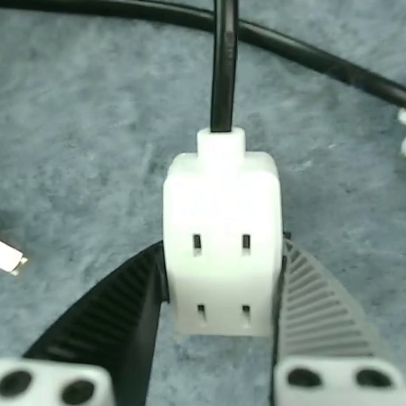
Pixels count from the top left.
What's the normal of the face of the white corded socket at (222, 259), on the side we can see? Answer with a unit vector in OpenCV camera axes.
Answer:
x=-0.12, y=0.35, z=-0.93
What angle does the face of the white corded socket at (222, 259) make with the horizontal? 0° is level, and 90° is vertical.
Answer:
8 degrees
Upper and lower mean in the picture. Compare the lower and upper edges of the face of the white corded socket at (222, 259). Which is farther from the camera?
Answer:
the lower edge
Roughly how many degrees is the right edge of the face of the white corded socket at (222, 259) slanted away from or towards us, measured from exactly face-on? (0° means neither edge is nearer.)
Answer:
5 degrees towards us
